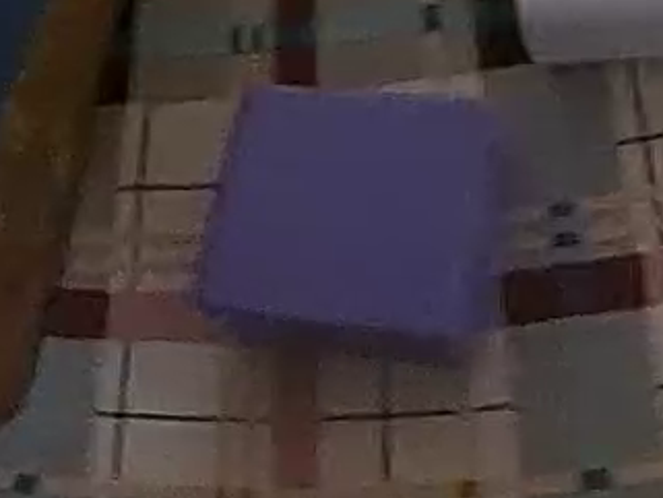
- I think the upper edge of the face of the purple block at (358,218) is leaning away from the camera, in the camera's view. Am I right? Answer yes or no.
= Yes.
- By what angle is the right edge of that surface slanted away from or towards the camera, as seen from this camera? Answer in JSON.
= {"direction": "towards", "degrees": 14}
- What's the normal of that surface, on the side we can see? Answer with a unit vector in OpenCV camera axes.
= (-0.25, -0.30, -0.92)
